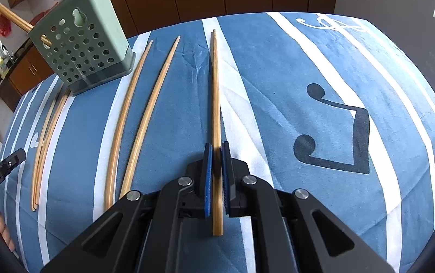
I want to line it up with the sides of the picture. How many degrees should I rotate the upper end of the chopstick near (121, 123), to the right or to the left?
turn it 14° to the left
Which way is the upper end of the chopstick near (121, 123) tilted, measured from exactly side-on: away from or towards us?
away from us
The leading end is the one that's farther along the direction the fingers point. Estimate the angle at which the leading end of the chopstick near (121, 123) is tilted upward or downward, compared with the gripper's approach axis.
37° upward
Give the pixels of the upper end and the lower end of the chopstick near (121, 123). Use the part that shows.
(151, 39) and (108, 211)
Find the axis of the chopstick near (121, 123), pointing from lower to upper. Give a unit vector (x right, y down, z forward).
(-0.08, -0.88, 0.46)
